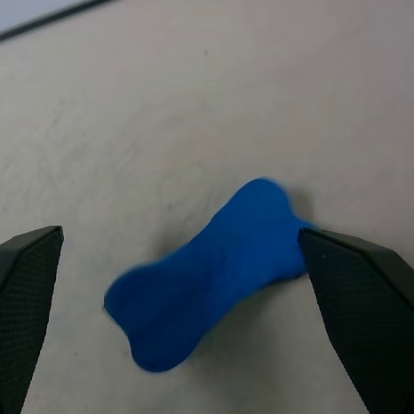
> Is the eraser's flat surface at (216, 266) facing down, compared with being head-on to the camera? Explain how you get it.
Normal (right, down, forward): [-0.14, -0.54, -0.83]
Result: No.
